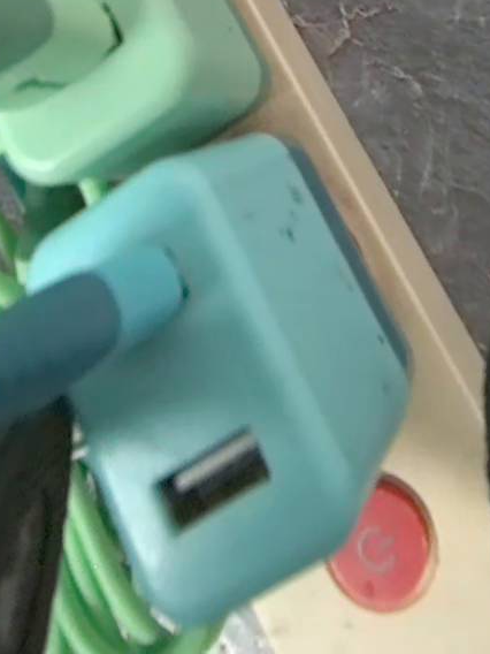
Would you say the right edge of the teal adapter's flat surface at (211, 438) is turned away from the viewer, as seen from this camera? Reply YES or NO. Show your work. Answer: Normal (right, down, forward): [-0.15, 0.20, -0.97]
Result: NO
